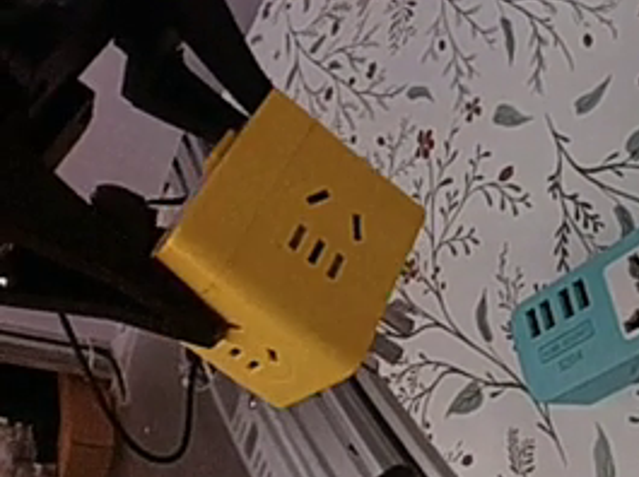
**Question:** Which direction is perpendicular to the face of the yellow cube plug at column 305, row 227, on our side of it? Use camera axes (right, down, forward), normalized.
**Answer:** (0.40, -0.33, -0.86)

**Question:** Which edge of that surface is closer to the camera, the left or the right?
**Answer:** the left edge

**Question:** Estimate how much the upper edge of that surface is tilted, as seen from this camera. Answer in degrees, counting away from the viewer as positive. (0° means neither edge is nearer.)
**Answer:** 21

